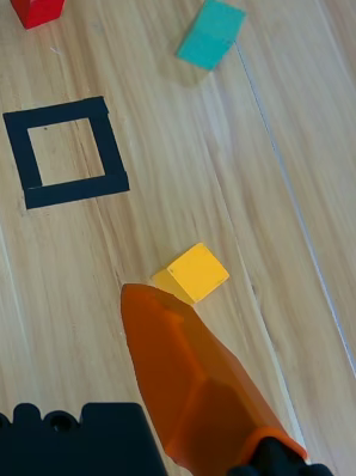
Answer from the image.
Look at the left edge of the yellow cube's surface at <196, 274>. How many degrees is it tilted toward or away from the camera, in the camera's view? 26° toward the camera
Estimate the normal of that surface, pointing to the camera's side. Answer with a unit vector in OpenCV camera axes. [0.40, -0.28, -0.87]
